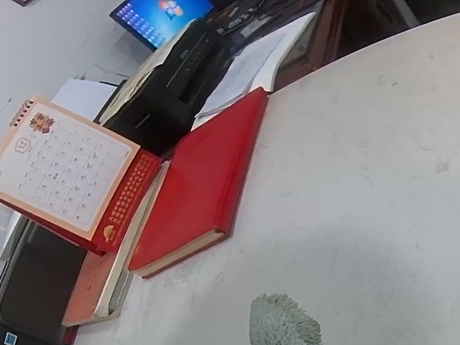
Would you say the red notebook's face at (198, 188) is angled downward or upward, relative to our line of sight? Up.
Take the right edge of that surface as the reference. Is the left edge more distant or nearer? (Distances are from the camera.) More distant.
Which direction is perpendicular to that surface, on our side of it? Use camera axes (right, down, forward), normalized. [-0.69, -0.59, -0.42]
